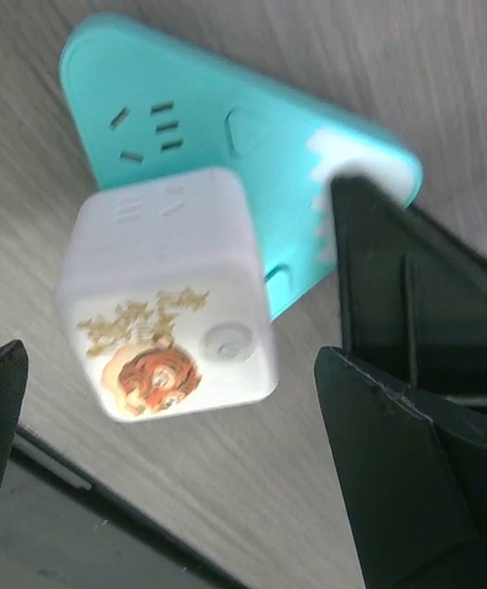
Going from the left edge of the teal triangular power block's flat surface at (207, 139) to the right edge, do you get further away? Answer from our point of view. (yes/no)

yes

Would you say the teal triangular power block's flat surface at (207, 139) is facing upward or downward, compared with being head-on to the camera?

down

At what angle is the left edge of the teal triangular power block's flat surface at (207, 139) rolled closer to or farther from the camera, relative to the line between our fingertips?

closer by 7 deg

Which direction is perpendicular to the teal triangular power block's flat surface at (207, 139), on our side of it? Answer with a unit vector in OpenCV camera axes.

(0.23, 0.52, -0.82)

